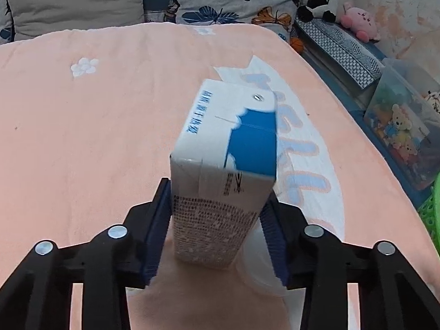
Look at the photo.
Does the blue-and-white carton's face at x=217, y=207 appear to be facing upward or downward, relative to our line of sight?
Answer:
downward
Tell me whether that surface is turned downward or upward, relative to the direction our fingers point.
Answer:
downward
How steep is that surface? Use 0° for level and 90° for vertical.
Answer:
84 degrees
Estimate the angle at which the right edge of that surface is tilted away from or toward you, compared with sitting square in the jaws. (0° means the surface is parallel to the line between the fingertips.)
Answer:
toward me by 8 degrees
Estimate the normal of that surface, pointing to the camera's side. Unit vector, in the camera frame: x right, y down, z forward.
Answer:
[-0.12, 0.72, -0.68]
